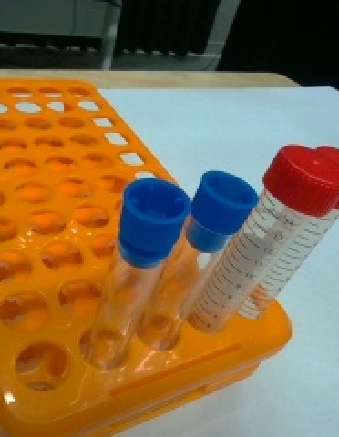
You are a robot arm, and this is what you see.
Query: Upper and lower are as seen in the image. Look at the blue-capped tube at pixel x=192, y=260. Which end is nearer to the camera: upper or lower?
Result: the upper end
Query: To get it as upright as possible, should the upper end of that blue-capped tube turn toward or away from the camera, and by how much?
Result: turn it toward the camera by 1°
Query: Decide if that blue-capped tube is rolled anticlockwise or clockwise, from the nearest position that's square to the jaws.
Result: clockwise
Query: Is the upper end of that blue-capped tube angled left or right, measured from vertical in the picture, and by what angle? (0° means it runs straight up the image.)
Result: right by 28°
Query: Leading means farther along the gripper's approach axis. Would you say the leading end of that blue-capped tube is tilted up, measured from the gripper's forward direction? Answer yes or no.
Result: no
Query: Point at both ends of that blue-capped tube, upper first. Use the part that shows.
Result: x=236, y=176 and x=148, y=345
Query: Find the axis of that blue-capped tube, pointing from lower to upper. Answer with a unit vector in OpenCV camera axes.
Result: (0.31, -0.73, -0.60)
